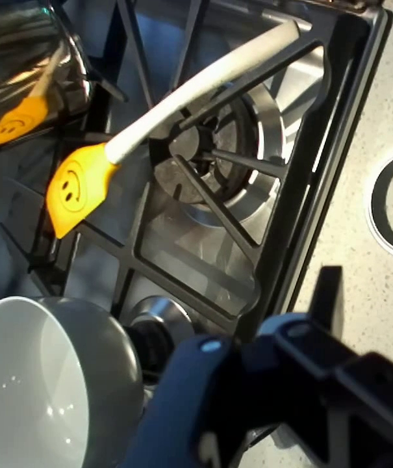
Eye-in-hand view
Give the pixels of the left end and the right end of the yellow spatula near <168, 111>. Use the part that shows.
<31, 215> and <291, 18>
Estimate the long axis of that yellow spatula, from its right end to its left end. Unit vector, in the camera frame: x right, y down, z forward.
(-0.66, 0.44, 0.61)
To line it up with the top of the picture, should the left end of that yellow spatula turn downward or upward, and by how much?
Turn it 37° up.
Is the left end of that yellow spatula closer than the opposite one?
No.
